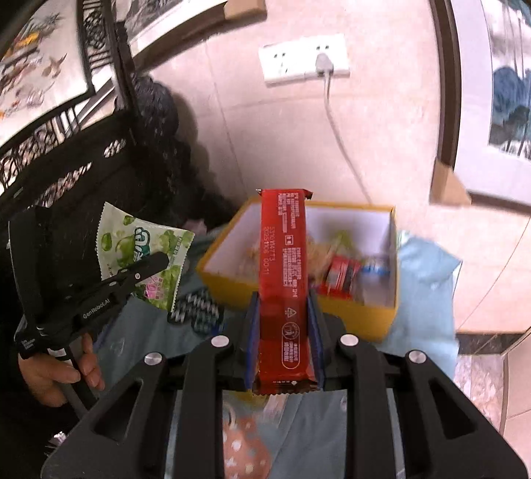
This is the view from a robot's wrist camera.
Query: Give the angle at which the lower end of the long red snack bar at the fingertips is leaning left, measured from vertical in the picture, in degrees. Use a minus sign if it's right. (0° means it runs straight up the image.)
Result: 0
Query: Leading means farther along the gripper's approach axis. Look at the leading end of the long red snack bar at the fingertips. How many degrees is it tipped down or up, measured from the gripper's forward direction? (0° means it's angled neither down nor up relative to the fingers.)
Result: 57° up
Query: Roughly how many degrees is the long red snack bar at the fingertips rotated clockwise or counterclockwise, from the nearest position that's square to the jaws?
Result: 0°
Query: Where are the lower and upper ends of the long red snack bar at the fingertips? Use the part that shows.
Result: <283, 394> and <282, 189>
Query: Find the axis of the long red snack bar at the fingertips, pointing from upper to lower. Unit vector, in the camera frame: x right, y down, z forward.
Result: (-0.02, 0.95, -0.31)
